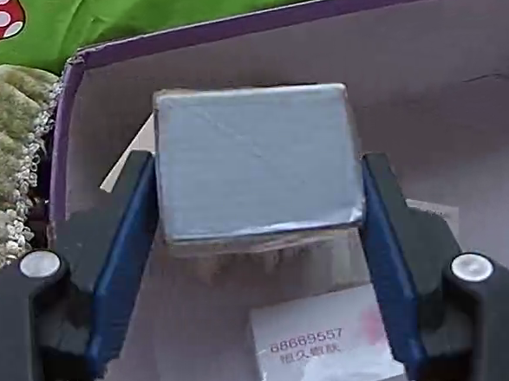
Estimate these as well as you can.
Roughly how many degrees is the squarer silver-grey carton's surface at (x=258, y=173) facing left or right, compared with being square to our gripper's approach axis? 2° right
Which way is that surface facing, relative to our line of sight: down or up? up
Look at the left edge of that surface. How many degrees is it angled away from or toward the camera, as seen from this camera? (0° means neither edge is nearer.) 2° toward
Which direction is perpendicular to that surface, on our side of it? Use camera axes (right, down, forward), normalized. x=0.02, y=-0.21, z=-0.98
